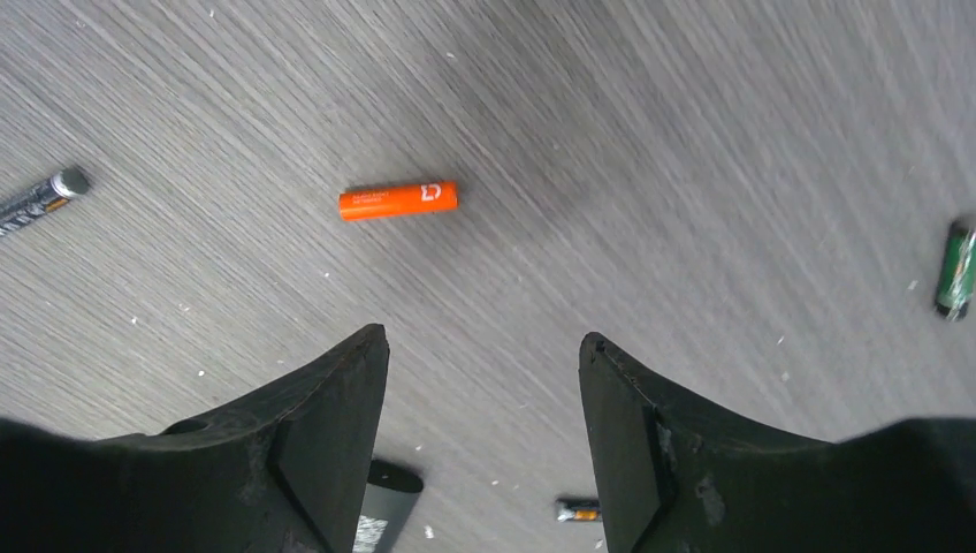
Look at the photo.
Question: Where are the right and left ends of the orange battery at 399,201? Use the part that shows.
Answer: 457,194 and 339,209

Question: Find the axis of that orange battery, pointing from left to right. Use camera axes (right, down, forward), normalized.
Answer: x=0.99, y=-0.12, z=-0.03

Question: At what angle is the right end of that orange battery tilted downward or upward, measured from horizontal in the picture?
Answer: 7° upward.

